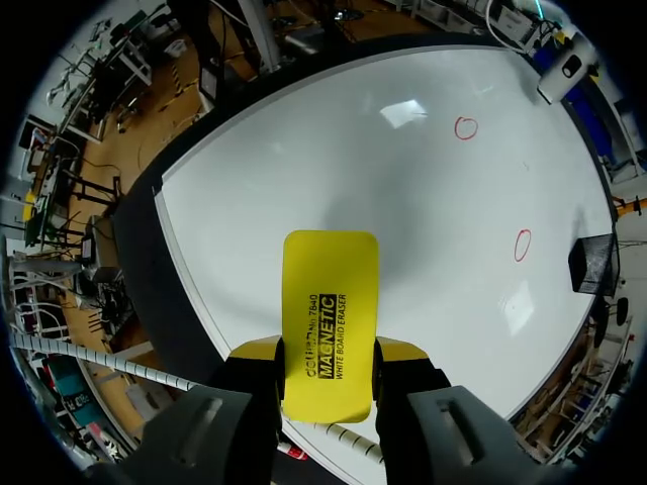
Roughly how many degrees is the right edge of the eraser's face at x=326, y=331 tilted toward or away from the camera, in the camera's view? 2° toward.
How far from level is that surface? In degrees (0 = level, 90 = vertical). 6°.
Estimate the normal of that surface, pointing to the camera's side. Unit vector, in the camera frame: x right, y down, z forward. x=-0.05, y=-0.17, z=-0.98
